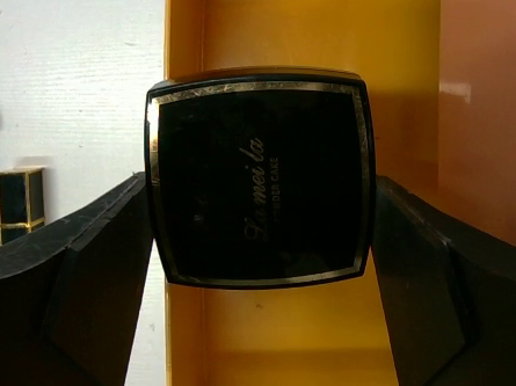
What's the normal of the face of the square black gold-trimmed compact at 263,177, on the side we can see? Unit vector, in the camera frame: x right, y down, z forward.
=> [0.00, 0.34, -0.94]
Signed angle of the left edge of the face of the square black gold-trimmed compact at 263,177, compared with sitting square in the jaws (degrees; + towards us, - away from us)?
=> 1
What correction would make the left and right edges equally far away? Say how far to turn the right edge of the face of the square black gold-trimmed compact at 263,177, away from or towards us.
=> Turn it towards us by 1°
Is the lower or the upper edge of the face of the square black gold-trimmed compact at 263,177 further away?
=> Lower
